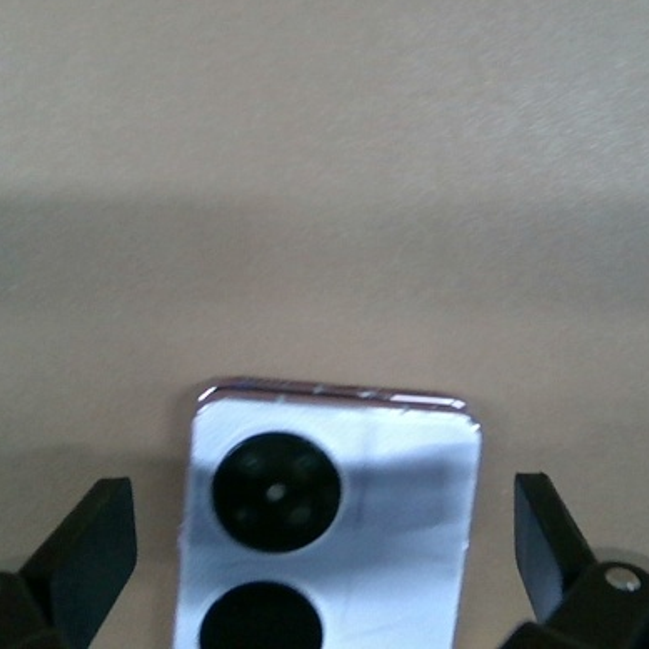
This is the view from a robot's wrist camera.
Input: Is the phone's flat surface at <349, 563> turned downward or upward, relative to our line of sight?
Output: down
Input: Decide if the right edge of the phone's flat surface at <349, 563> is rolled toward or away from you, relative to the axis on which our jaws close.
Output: away
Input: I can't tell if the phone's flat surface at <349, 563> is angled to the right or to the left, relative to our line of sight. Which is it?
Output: right
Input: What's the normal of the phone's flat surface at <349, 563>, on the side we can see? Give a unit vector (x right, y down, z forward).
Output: x=0.09, y=0.21, z=-0.97
